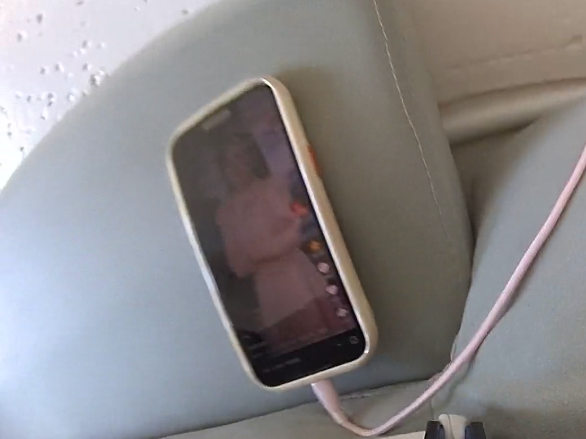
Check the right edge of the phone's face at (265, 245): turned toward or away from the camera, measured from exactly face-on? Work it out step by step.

Normal (right, down, forward): [-0.42, 0.07, -0.91]
Result: Toward the camera.

